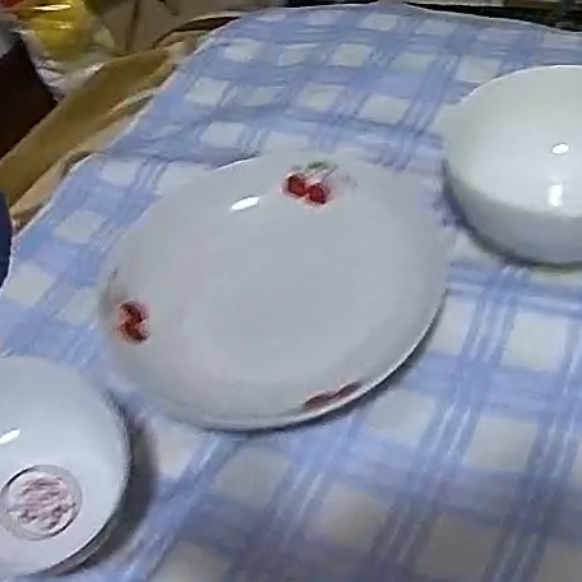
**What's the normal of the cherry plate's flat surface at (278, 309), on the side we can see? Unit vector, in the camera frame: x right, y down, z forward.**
(-0.21, -0.58, -0.79)

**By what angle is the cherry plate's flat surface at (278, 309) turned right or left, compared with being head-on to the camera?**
left by 15 deg

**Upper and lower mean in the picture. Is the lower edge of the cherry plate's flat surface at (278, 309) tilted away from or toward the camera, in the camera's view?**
toward

